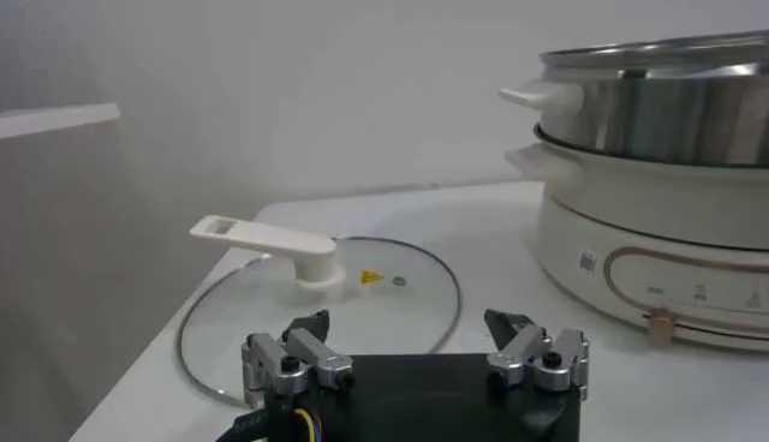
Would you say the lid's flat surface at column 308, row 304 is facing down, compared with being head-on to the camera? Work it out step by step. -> Normal (right, down, forward): [-0.10, -0.92, -0.39]
Result: no
